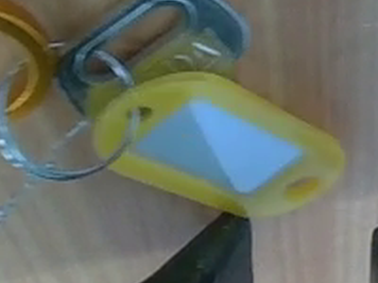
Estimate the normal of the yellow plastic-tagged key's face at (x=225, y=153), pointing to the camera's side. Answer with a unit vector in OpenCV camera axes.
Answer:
(0.19, 0.75, -0.63)
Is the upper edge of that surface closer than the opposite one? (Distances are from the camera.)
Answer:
Yes.
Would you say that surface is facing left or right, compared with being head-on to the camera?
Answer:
Right.
